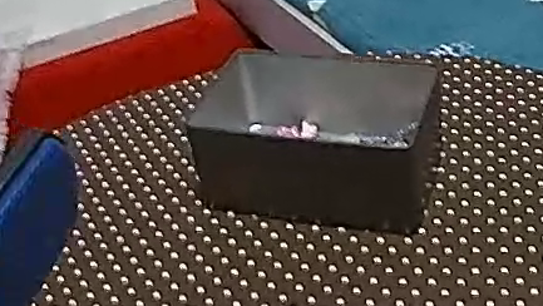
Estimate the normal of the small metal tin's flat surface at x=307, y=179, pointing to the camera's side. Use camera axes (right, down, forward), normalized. (-0.35, 0.59, -0.73)
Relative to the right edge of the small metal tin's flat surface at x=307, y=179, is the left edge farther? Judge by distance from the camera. yes
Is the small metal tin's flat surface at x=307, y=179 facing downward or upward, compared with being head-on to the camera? downward
